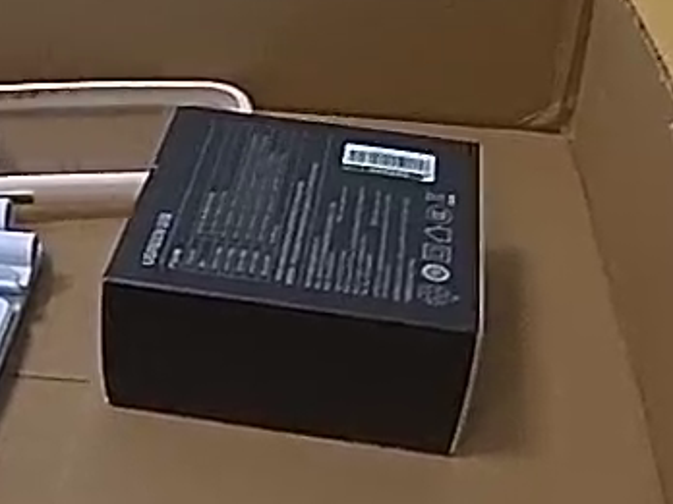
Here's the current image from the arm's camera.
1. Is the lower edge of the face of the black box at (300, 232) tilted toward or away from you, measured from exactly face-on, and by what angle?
Toward me by 55 degrees.
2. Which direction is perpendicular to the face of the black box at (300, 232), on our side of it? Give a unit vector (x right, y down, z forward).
x=0.10, y=-0.80, z=-0.59
